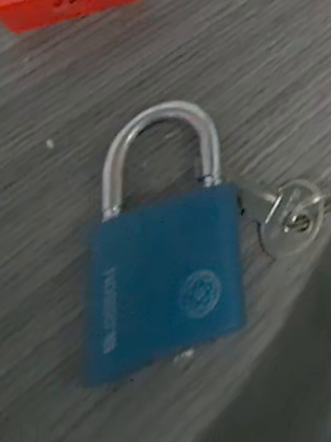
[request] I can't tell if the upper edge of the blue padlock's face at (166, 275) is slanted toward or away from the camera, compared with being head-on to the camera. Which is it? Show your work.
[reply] Normal (right, down, forward): (-0.18, -0.20, -0.96)
Result: Away from the camera
